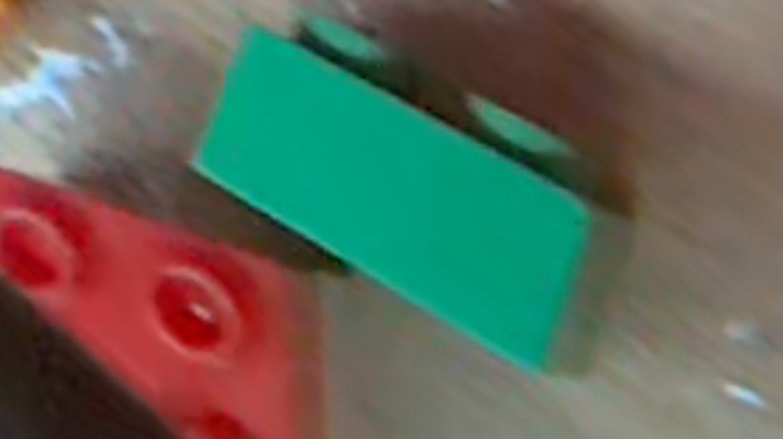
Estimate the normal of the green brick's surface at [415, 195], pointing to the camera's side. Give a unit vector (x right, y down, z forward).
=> [-0.13, -0.03, -0.99]
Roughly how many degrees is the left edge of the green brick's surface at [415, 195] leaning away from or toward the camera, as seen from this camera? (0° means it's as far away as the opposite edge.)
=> away by 7°
